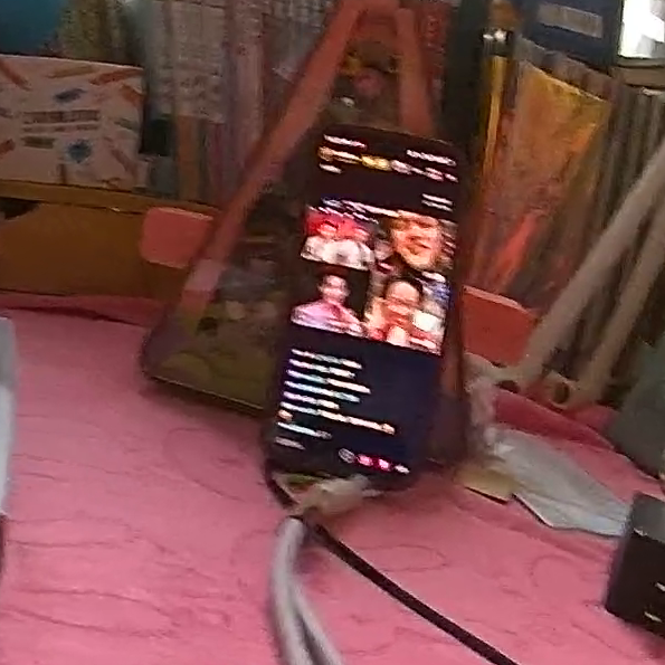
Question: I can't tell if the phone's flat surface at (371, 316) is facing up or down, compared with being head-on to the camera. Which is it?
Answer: Up.

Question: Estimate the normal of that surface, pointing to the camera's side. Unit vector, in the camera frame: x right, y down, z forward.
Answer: x=-0.03, y=-0.13, z=-0.99

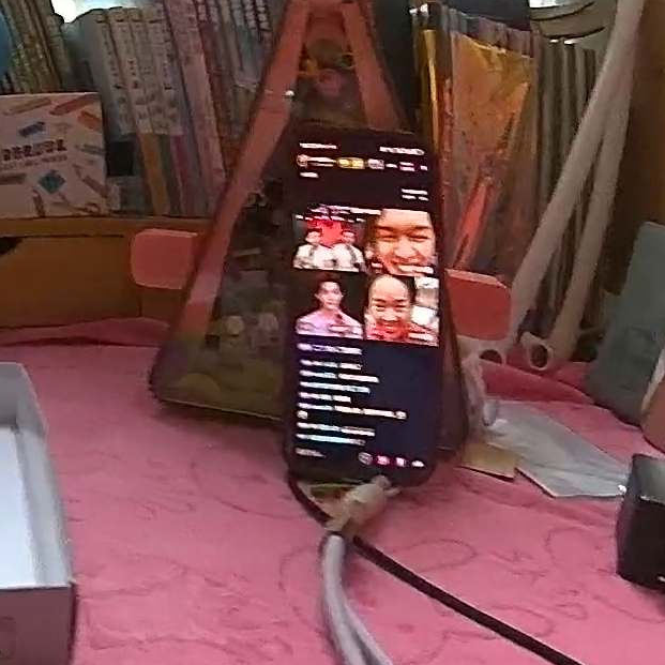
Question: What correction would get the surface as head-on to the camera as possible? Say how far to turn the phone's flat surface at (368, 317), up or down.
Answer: Turn it down by 7 degrees.

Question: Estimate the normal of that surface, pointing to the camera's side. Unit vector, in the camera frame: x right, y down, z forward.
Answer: x=0.00, y=-0.10, z=-1.00

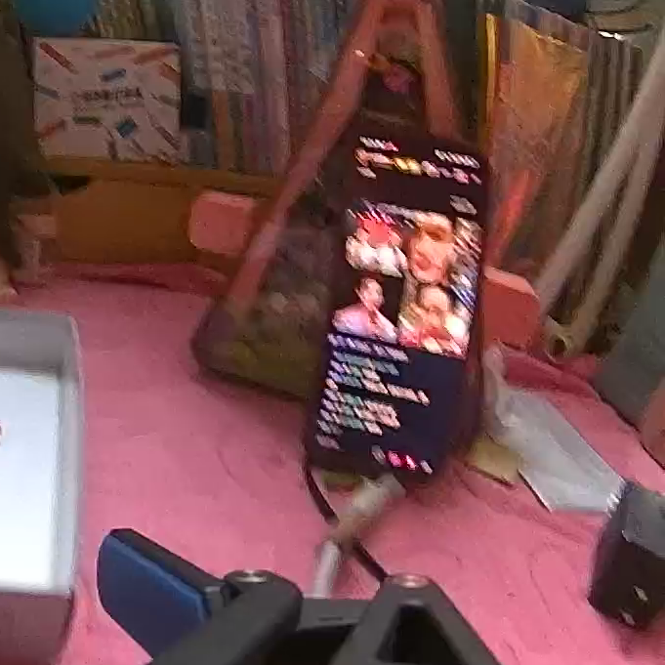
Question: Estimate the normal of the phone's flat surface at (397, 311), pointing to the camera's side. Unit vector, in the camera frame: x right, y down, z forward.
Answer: x=-0.04, y=0.00, z=-1.00

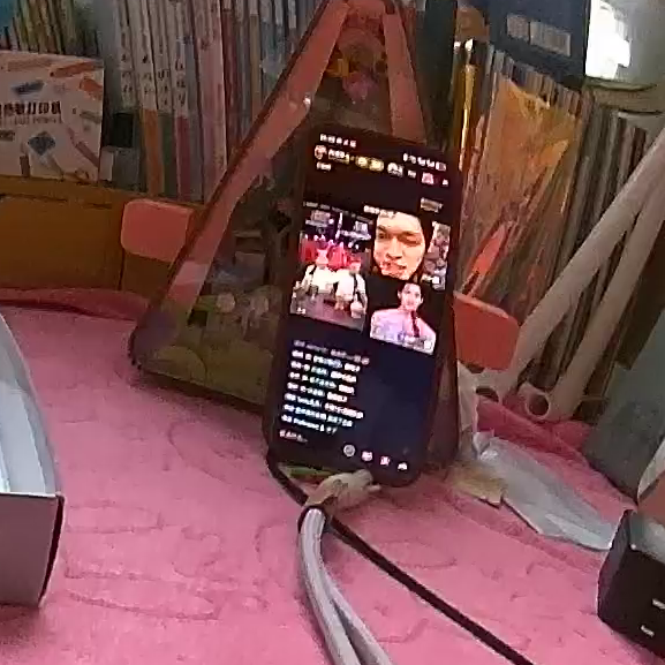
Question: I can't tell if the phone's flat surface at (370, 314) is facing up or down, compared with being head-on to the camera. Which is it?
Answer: Up.

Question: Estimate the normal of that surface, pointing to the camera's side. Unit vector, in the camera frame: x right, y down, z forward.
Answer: x=0.05, y=-0.14, z=-0.99

